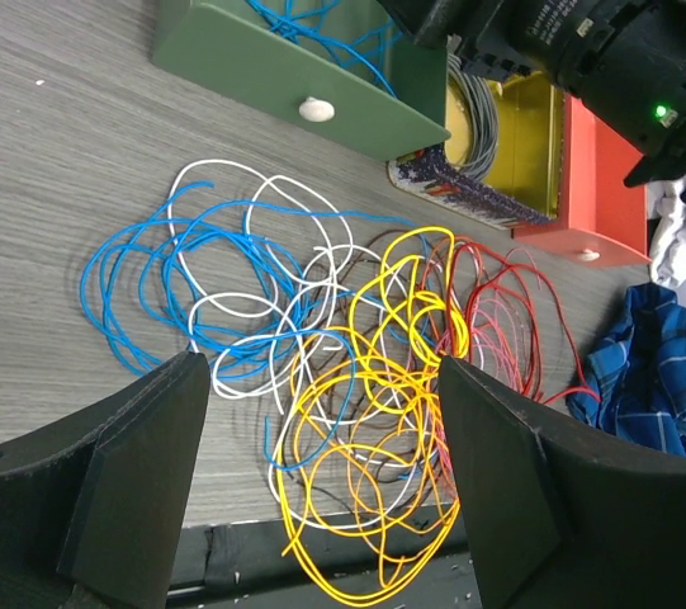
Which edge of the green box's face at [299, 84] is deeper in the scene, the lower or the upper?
lower
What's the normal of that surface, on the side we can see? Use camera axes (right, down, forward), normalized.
[-0.06, 0.99, -0.12]
